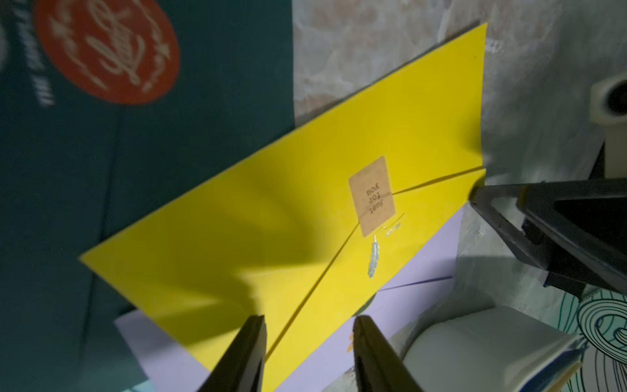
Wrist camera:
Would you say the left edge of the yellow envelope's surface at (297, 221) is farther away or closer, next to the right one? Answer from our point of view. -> Closer.
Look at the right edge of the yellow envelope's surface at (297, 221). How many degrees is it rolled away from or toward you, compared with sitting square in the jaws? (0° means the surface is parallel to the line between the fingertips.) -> Away by 28 degrees.
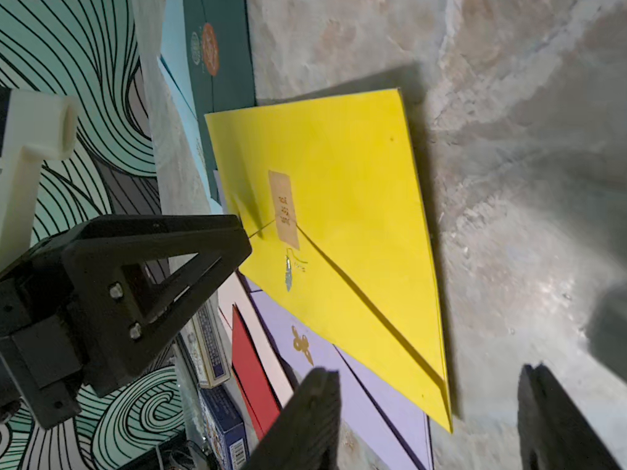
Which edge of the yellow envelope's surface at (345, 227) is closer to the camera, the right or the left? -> Right.
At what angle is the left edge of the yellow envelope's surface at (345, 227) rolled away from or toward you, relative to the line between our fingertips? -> Away by 47 degrees.
